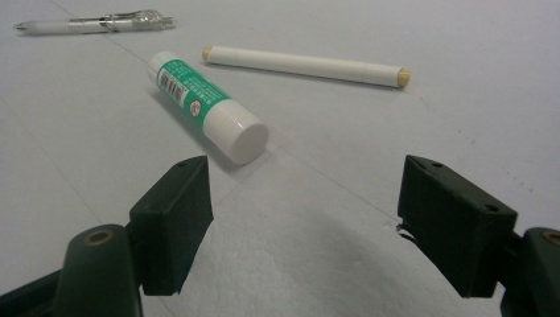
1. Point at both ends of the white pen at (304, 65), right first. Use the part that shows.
(409, 78) and (202, 54)
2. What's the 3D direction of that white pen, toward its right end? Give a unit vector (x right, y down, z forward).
[0.96, 0.18, -0.21]
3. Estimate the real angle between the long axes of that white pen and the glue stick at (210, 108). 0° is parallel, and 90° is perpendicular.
32 deg
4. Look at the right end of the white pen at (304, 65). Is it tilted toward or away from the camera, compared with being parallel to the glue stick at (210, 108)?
away from the camera
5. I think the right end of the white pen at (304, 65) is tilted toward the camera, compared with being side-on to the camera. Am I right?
yes
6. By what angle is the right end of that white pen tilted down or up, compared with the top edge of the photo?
down by 7 deg
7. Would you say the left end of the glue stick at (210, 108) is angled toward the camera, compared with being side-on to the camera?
no
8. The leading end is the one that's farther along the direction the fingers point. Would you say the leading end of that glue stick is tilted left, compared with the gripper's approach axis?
yes
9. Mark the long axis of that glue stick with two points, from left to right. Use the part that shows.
(153, 57) and (259, 153)
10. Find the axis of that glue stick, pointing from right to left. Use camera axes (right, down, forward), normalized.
[-0.67, -0.59, 0.45]
